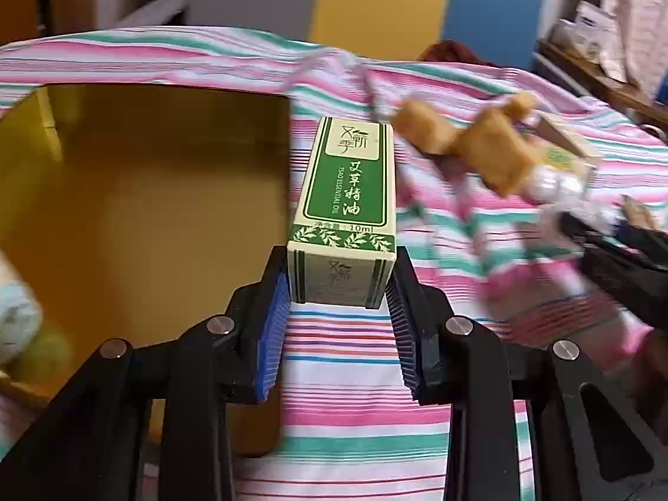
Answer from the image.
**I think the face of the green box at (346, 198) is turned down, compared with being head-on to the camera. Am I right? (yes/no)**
no

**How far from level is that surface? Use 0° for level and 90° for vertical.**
11 degrees

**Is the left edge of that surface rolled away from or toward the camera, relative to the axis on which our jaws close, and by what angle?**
toward by 3 degrees

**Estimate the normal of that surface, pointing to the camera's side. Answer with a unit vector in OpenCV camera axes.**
(0.06, -0.51, -0.86)

